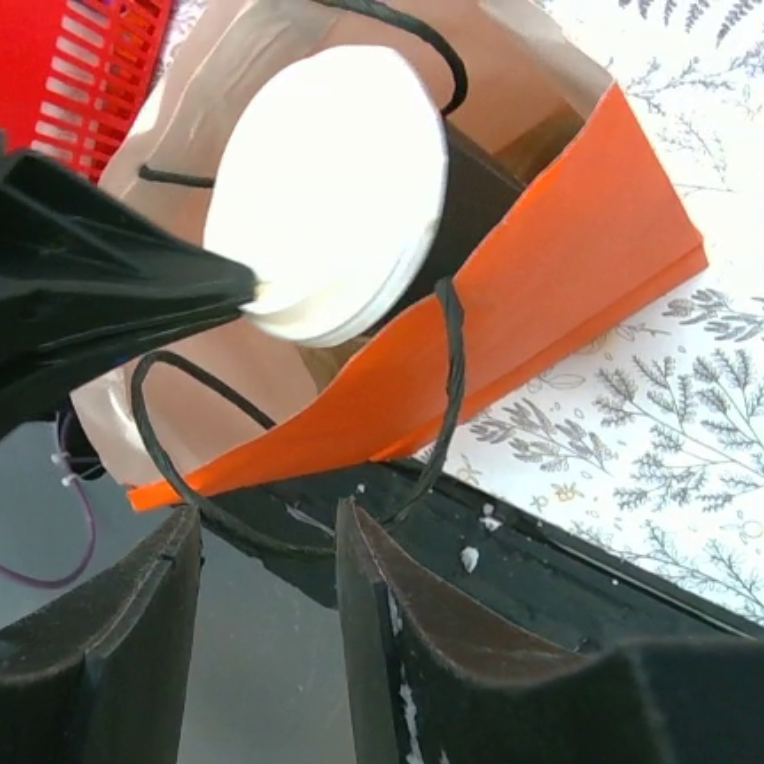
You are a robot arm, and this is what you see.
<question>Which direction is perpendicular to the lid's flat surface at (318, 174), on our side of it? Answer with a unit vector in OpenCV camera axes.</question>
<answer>x=-0.59, y=-0.04, z=-0.81</answer>
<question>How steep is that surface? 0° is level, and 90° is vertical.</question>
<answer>9°</answer>
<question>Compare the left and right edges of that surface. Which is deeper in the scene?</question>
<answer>the left edge</answer>
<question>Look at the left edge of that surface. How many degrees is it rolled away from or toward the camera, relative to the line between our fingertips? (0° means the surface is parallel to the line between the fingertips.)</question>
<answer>45° away from the camera</answer>
